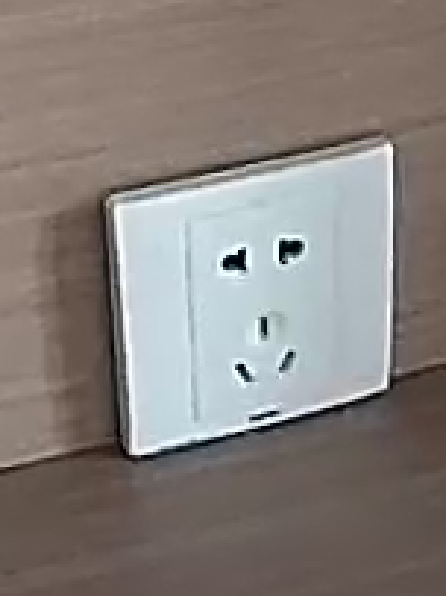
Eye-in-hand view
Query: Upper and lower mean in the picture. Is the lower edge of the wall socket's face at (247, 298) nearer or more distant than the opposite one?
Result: more distant
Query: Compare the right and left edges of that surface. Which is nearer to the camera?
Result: left
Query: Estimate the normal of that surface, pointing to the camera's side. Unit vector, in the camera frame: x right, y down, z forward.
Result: [0.36, 0.46, -0.81]
